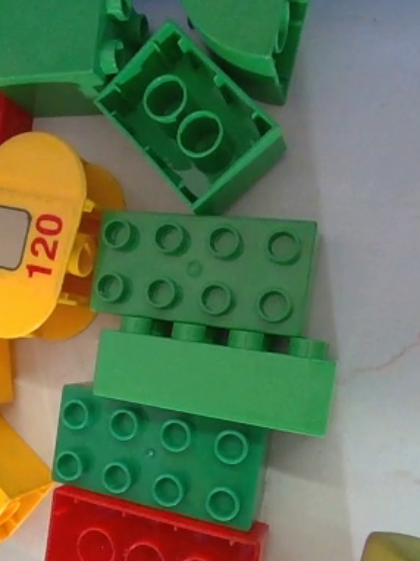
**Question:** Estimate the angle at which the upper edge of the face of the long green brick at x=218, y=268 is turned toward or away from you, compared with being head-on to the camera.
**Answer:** 8° away from me

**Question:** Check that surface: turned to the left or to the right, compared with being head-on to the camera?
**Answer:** to the left

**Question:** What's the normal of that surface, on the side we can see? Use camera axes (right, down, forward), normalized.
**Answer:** x=-0.22, y=-0.11, z=-0.97

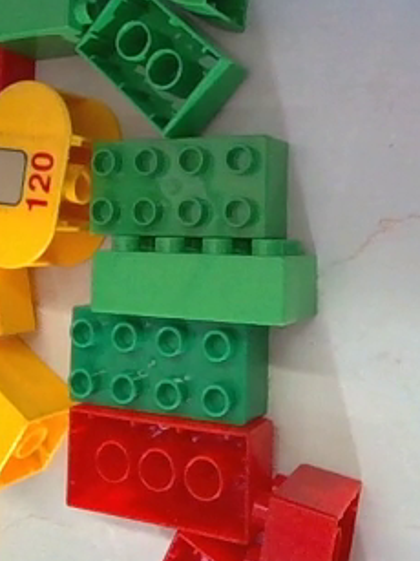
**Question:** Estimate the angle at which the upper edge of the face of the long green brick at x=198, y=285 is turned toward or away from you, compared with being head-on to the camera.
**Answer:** 3° toward me

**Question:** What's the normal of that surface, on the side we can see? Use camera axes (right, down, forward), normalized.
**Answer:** x=-0.43, y=0.04, z=-0.90

